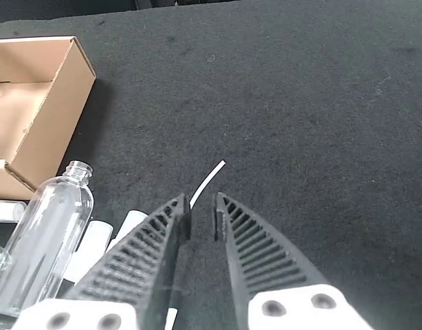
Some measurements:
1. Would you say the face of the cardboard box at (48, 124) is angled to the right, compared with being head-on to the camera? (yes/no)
yes
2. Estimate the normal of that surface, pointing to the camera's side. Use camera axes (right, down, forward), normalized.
[0.99, 0.02, -0.17]
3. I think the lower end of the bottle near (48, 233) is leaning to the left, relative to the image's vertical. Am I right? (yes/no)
yes
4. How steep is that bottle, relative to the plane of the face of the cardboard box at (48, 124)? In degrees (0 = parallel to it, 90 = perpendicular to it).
2°
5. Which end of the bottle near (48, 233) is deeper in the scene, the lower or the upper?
the upper end
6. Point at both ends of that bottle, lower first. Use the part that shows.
(16, 316) and (77, 161)
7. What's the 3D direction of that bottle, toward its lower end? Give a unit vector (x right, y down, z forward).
[-0.14, 0.86, -0.49]
